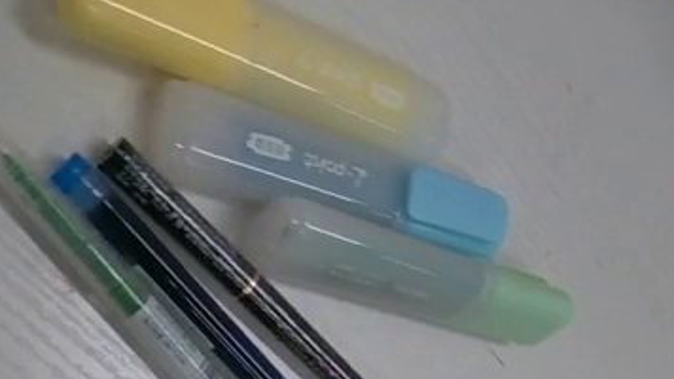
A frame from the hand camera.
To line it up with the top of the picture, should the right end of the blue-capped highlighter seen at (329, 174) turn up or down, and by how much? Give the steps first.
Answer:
Ends: right (510, 225); left (151, 124)
Result: Turn it 16° up
